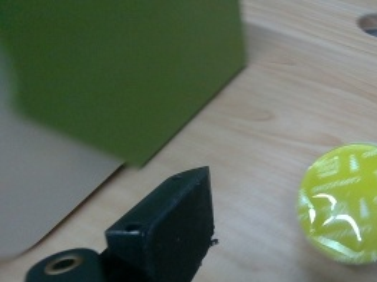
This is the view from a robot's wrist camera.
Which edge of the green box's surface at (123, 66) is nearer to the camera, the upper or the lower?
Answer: Upper.
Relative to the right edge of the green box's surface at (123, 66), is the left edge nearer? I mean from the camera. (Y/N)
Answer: Y
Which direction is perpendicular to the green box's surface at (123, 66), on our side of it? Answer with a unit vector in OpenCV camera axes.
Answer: x=0.76, y=0.31, z=-0.57
